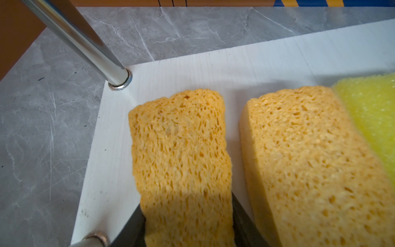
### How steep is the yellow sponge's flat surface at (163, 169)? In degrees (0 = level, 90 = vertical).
13 degrees

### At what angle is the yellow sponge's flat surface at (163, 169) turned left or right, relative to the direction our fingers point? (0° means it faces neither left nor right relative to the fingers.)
3 degrees left

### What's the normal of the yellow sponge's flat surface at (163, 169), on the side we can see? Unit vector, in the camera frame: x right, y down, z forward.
(0.00, -0.18, -0.98)

